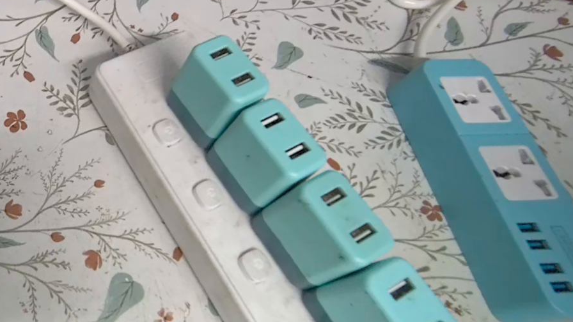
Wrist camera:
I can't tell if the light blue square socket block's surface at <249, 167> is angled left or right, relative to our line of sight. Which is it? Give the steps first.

Normal (right, down, forward): x=-0.61, y=0.37, z=-0.70
Result: Left.

